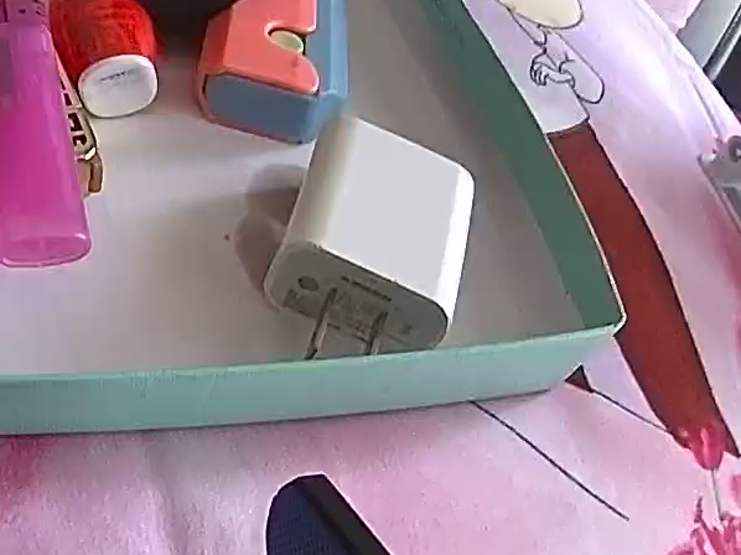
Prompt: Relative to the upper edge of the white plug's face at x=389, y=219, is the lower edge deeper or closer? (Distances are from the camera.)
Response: Closer.

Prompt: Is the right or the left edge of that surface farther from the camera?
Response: Right.

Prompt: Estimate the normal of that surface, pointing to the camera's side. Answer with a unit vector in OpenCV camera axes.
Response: (0.34, -0.51, -0.79)

